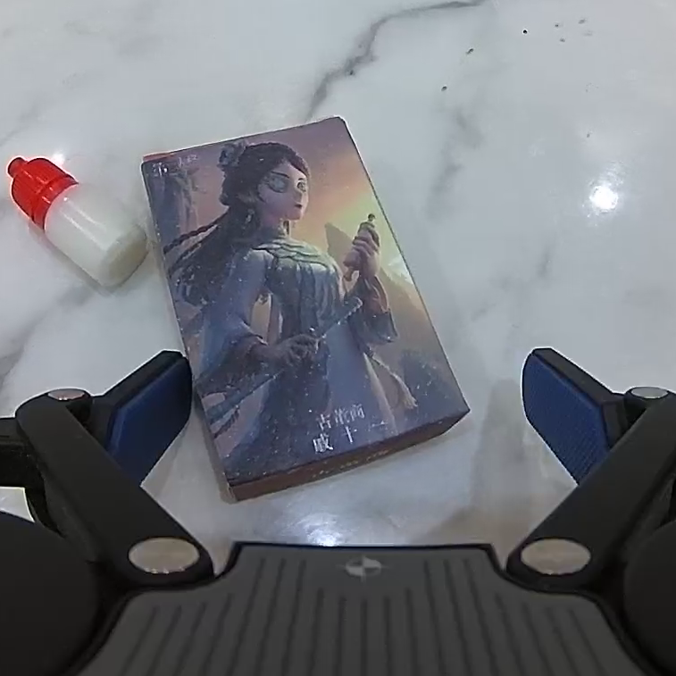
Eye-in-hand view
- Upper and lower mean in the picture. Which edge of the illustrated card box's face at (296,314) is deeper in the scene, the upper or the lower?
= upper
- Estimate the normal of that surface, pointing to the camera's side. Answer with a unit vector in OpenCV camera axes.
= [0.09, -0.35, -0.93]
